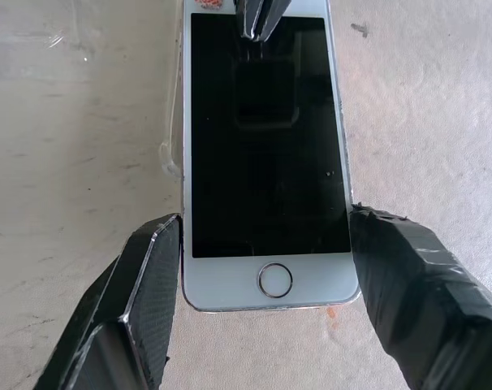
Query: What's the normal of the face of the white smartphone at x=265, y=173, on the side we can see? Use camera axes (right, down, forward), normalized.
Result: x=0.07, y=-0.21, z=-0.98
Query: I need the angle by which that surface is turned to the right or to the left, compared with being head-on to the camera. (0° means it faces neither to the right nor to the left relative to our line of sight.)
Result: 8 degrees to the right
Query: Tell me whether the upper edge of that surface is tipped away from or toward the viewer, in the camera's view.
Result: away from the viewer
